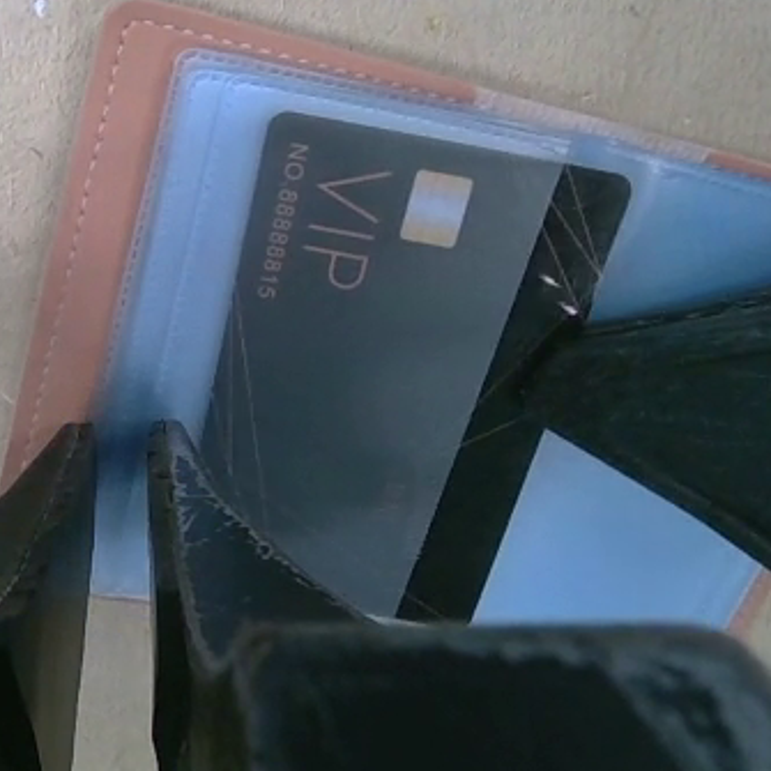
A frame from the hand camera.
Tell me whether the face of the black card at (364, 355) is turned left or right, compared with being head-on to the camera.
Right
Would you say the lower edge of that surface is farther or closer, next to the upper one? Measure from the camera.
Farther
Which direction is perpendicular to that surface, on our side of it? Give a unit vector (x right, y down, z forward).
[0.33, 0.38, -0.86]
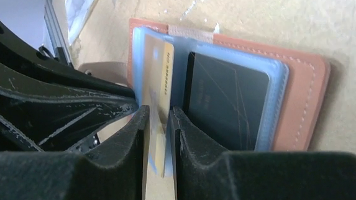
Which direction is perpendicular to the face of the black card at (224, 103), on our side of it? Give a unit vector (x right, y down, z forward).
[-0.81, 0.10, -0.57]
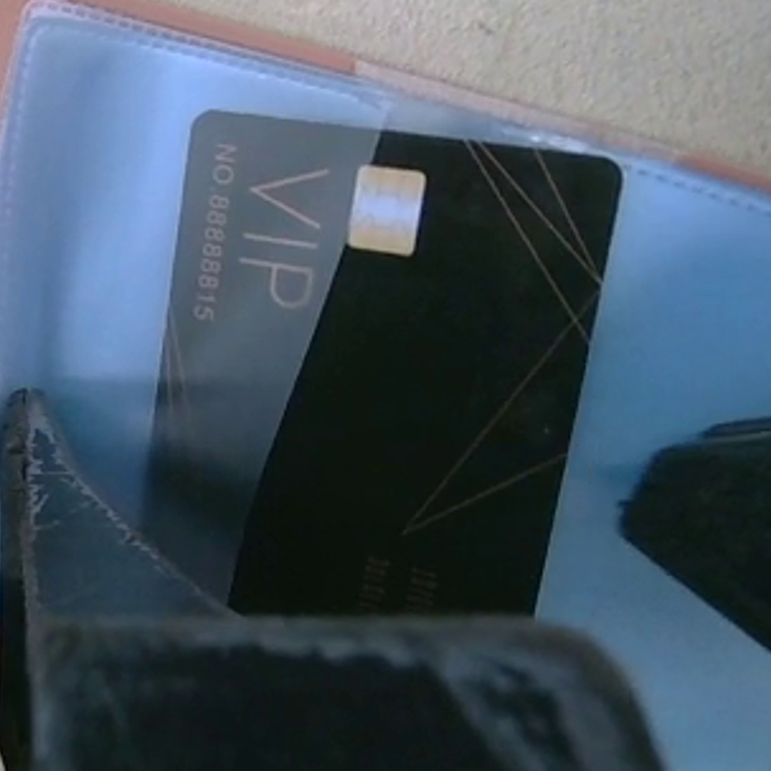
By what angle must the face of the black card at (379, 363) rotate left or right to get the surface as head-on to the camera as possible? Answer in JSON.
{"turn": "left", "degrees": 2}
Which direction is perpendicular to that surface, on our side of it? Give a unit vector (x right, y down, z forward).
[0.04, 0.22, -0.97]
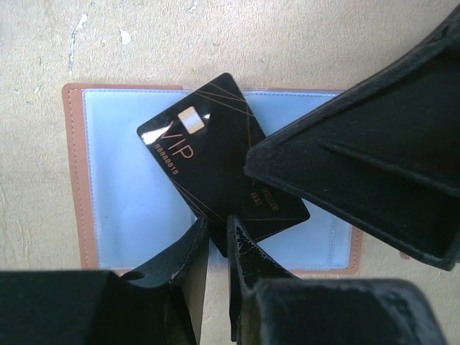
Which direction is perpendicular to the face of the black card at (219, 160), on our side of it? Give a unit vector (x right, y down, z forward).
[0.00, 0.22, -0.98]
